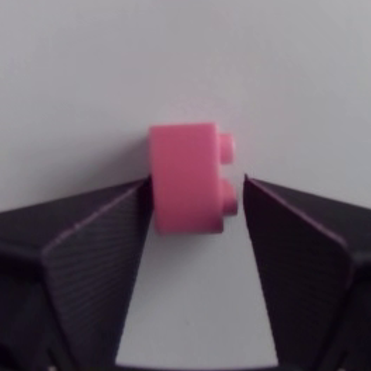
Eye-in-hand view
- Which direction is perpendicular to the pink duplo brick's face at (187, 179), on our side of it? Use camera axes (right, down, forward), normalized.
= [-0.03, 0.27, -0.96]
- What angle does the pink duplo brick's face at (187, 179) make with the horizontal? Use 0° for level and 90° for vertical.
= 7°
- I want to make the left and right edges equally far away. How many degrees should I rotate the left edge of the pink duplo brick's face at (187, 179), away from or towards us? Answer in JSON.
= {"turn": "towards", "degrees": 1}
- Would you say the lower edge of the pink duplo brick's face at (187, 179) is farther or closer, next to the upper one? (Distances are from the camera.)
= Farther
